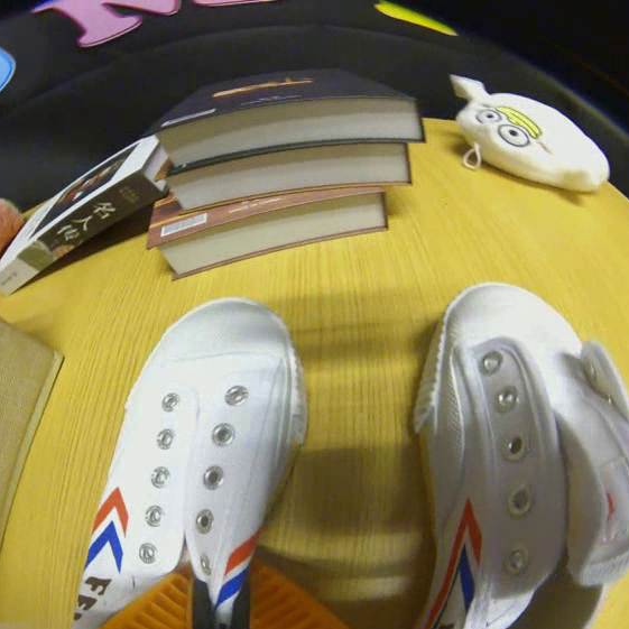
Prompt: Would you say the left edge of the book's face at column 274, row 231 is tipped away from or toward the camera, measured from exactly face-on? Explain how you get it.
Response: Normal (right, down, forward): (0.18, 0.68, -0.71)
Result: toward

